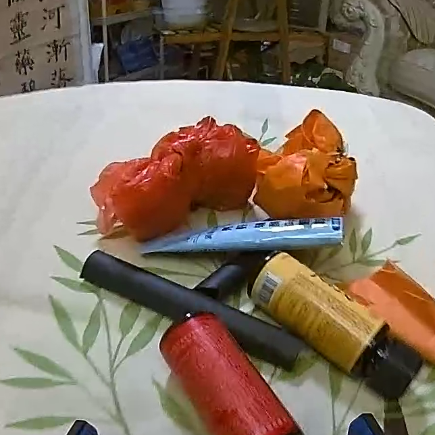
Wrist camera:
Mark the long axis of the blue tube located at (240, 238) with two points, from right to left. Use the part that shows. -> (344, 232) and (137, 248)
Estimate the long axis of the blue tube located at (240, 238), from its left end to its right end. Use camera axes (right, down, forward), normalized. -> [0.95, -0.10, -0.28]
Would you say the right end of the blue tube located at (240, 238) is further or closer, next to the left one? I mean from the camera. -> Closer.
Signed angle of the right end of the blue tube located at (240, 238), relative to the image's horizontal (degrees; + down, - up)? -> -4
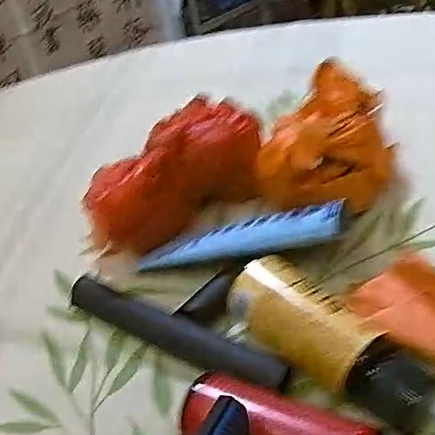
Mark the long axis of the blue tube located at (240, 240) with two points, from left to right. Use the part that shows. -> (136, 263) and (346, 219)
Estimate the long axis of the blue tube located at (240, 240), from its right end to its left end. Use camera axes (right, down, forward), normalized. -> [-0.81, 0.19, 0.55]
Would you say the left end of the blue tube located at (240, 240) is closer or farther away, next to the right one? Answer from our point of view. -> Farther away.
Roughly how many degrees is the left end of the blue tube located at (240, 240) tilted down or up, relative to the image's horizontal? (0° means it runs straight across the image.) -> 12° down.
